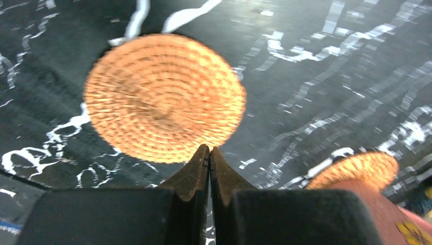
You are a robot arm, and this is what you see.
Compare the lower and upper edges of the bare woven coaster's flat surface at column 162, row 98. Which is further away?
lower
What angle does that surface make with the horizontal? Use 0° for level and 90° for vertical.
2 deg
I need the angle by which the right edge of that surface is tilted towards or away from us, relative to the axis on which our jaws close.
away by 11 deg
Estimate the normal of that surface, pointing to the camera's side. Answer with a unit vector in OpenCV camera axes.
(0.20, 0.61, -0.77)
